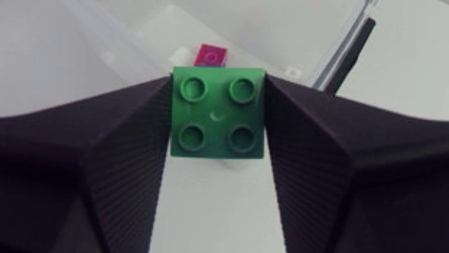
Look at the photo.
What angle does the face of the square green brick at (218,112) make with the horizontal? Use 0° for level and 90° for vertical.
36 degrees
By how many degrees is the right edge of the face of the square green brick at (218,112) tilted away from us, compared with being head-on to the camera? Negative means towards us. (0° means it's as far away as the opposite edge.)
-2
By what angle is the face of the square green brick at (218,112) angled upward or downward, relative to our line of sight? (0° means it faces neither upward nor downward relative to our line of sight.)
10 degrees down
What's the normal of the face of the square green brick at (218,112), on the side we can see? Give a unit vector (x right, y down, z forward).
x=-0.01, y=0.21, z=-0.98
